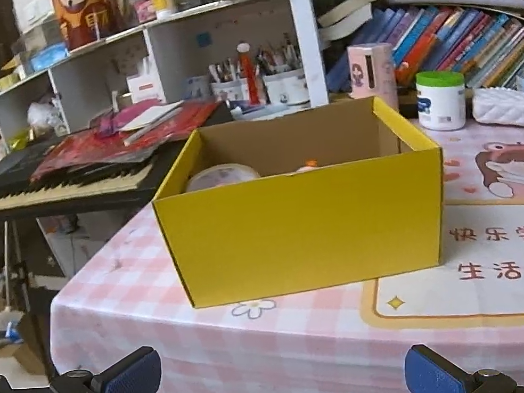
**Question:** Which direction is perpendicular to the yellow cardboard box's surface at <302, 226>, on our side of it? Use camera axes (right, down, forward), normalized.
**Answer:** (0.00, 0.44, -0.90)

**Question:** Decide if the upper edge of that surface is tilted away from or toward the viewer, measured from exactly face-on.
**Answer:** toward

